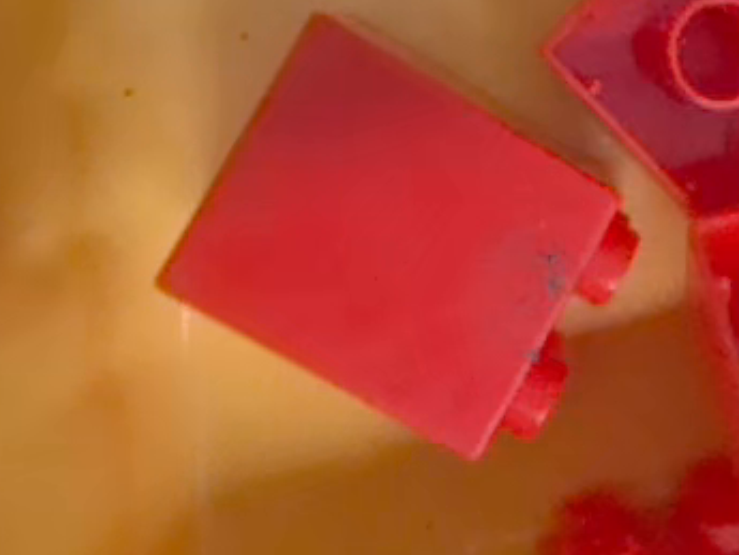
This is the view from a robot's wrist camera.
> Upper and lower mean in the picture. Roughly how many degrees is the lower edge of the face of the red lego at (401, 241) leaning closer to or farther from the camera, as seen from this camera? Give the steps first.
Normal (right, down, forward): x=-0.10, y=0.14, z=-0.98
Result: Farther by 7 degrees
